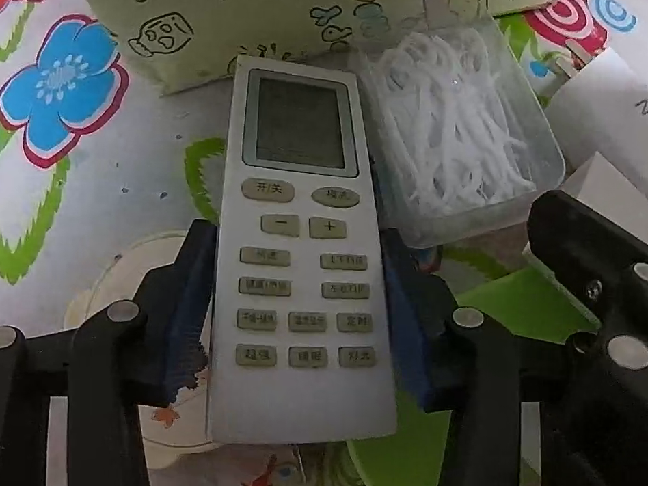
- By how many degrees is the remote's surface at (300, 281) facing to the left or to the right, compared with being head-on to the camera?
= right by 11°
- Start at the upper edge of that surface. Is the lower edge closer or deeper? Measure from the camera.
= closer
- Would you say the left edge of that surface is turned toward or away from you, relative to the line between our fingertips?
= toward
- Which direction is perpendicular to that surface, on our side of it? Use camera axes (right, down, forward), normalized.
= x=0.23, y=-0.40, z=-0.89
